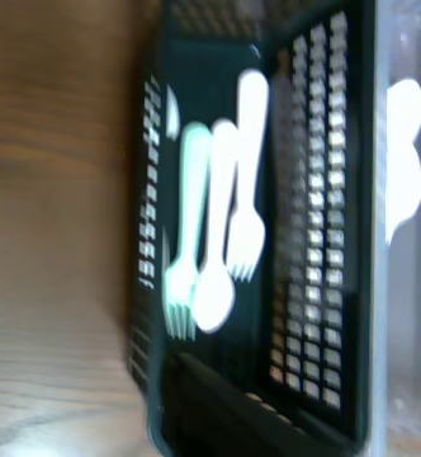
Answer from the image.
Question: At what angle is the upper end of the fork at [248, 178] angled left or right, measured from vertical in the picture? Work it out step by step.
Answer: Ends: upper [254, 69]; lower [242, 280]
Result: Right by 3 deg

